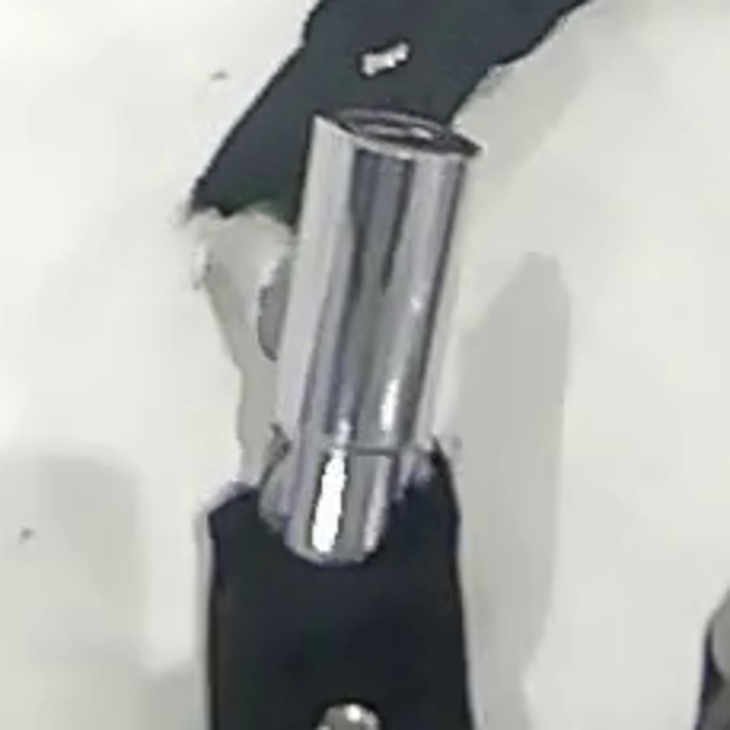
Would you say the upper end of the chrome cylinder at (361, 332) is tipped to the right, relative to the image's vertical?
yes
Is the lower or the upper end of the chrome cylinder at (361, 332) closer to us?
the upper end
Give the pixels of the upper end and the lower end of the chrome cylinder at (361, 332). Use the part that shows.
(399, 113) and (320, 562)
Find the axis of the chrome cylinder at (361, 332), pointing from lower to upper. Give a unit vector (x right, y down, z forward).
x=0.18, y=-0.90, z=-0.40
